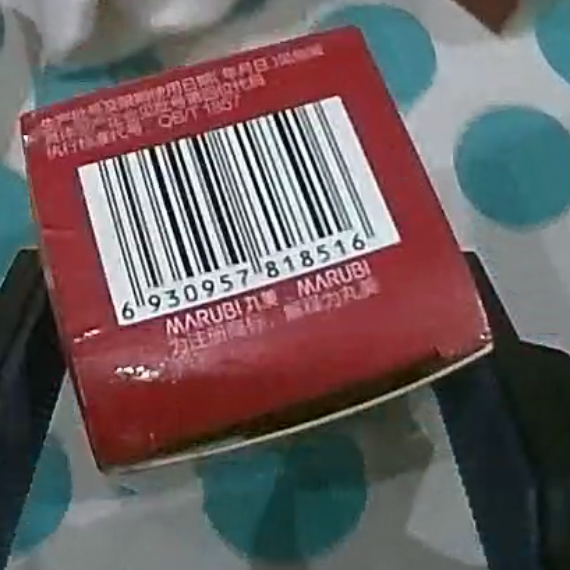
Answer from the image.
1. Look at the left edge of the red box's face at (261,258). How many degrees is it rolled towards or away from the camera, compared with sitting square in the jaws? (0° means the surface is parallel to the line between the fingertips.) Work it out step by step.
Normal (right, down, forward): x=0.06, y=-0.25, z=-0.96
Line between the fingertips: x=1.00, y=0.00, z=0.06
Result: 1 deg towards
